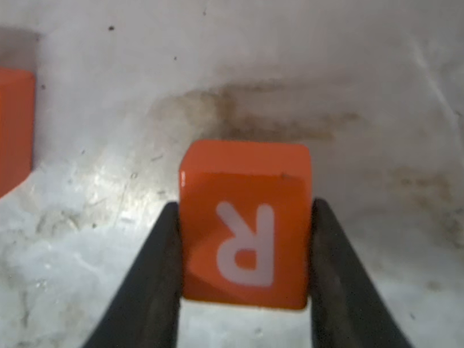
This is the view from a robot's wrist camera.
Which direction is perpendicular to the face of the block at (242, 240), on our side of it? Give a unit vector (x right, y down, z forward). x=-0.09, y=0.43, z=-0.90
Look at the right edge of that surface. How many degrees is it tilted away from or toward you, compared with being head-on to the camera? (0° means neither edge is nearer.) toward by 5 degrees
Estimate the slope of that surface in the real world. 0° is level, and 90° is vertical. 4 degrees
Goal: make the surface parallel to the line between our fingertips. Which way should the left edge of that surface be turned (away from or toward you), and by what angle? turn it toward me by 3 degrees
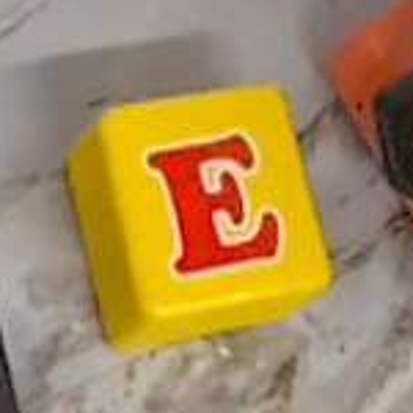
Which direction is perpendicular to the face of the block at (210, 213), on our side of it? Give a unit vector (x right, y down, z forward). x=0.30, y=-0.25, z=-0.92
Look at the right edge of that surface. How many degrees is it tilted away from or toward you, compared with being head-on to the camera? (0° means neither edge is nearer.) away by 18 degrees
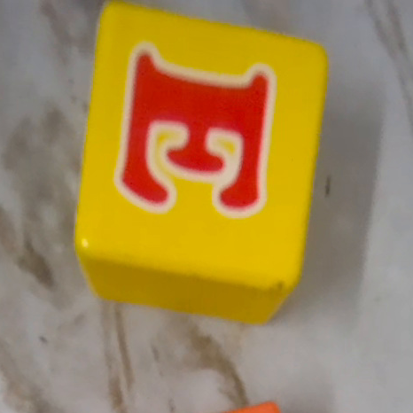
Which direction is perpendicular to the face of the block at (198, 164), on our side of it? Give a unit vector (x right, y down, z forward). x=0.08, y=-0.38, z=-0.92
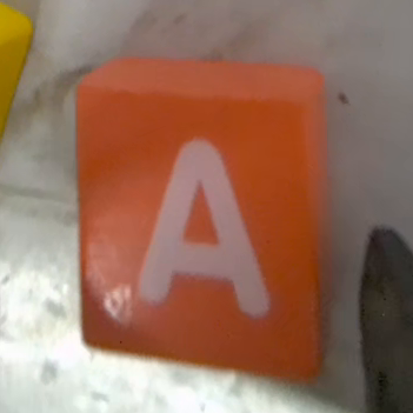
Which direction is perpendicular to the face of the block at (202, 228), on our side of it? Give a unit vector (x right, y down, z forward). x=-0.25, y=0.37, z=-0.89
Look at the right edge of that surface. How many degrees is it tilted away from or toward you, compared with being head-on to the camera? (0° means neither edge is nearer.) toward by 16 degrees
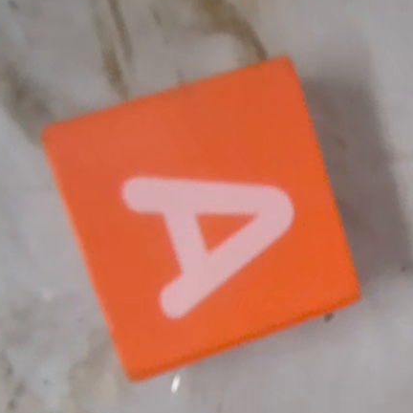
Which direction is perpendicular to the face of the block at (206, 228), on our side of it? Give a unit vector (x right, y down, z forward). x=-0.09, y=-0.06, z=-0.99
